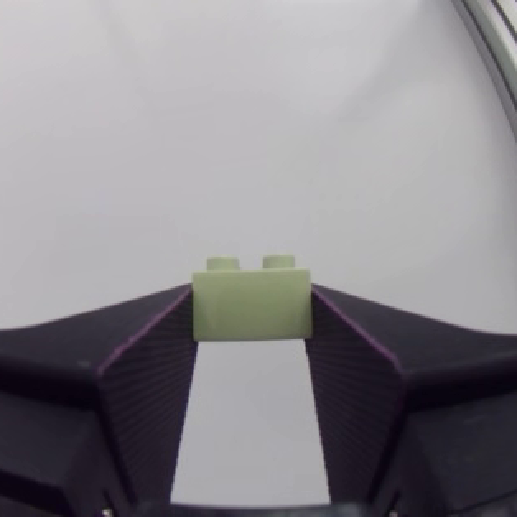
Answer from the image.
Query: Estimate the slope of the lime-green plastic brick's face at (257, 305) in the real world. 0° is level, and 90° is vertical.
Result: 17°
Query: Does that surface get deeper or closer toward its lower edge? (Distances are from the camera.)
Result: deeper
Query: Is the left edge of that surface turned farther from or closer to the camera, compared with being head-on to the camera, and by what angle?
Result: 3° farther from the camera
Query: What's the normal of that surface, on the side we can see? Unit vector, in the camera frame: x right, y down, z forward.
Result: (-0.06, 0.08, -1.00)
